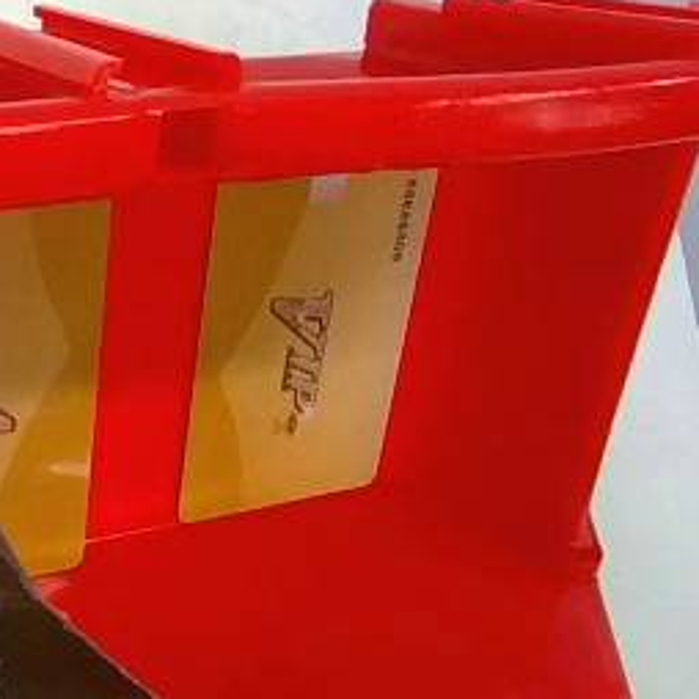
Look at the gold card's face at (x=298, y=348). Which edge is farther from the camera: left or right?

right

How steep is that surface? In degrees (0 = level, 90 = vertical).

36 degrees

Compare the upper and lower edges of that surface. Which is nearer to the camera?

upper

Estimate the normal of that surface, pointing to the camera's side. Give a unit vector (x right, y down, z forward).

(0.65, 0.35, -0.68)

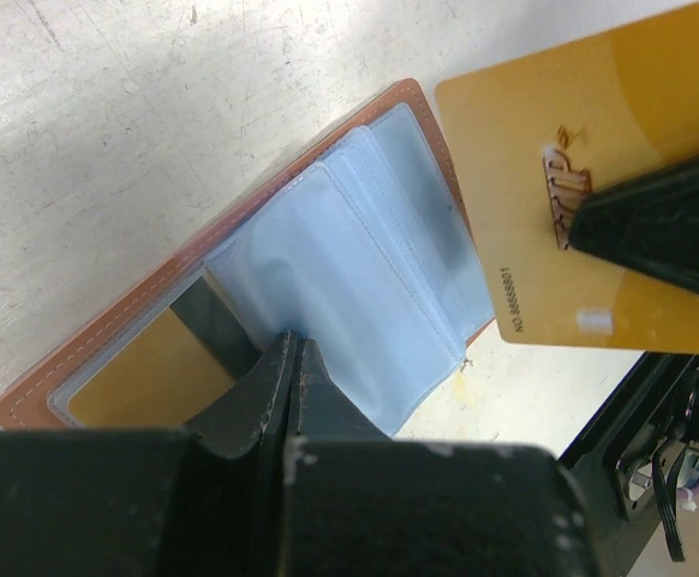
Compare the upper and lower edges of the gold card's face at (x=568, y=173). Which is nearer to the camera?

upper

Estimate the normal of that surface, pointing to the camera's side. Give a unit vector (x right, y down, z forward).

(-0.46, 0.59, -0.67)

